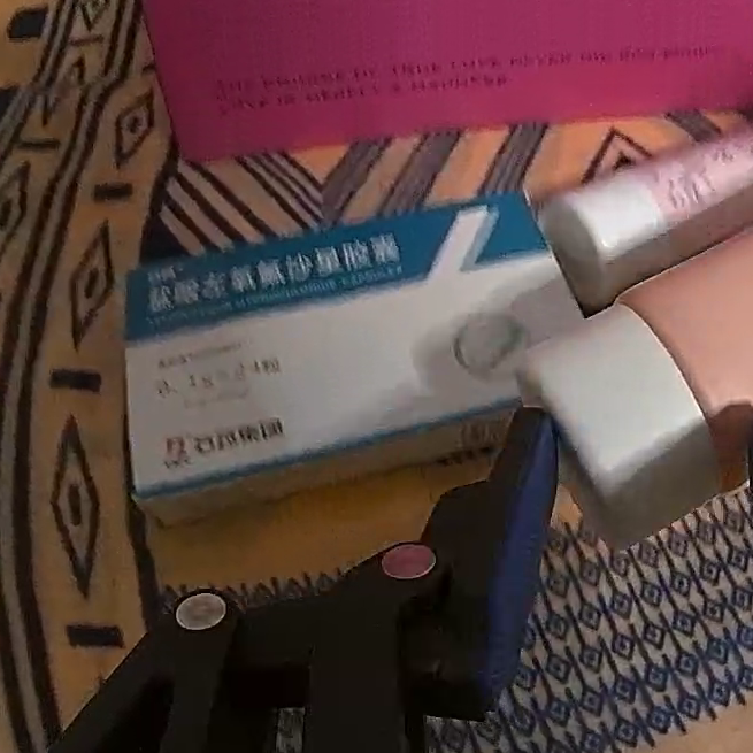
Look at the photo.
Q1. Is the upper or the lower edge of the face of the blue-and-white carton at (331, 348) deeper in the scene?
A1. upper

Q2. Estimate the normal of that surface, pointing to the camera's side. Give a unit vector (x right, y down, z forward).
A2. (-0.08, -0.48, -0.88)

